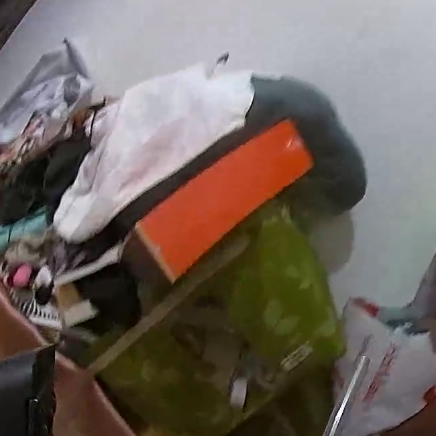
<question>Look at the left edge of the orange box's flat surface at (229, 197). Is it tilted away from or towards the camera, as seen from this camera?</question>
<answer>Towards the camera.</answer>
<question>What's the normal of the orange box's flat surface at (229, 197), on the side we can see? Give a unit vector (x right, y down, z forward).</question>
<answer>[0.41, -0.18, -0.90]</answer>
